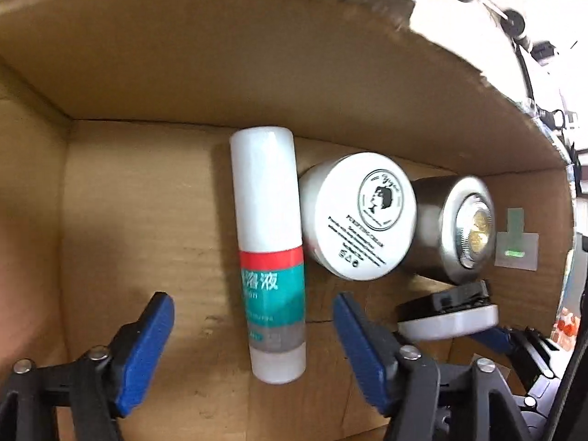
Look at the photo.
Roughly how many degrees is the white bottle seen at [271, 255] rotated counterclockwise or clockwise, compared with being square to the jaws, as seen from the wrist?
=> CCW by 5 deg.
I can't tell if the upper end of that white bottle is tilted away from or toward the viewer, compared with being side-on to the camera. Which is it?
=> Toward.
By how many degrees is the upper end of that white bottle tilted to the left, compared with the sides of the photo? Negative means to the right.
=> 4
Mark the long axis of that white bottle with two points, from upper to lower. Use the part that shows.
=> [261, 126] and [279, 384]
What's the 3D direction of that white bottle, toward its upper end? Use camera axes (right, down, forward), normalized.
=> x=-0.07, y=-0.99, z=-0.11
